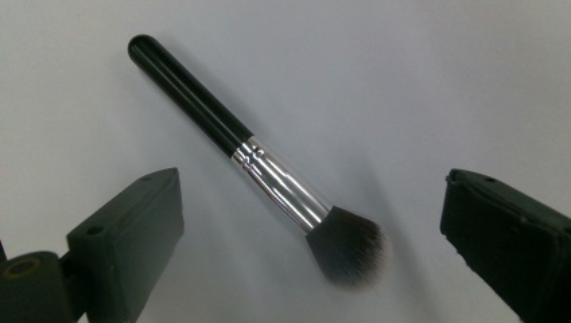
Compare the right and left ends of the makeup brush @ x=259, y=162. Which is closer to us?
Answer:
Right
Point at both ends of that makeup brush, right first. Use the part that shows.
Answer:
x=377, y=278 and x=133, y=39
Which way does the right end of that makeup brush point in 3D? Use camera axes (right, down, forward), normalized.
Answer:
[0.71, 0.69, -0.10]
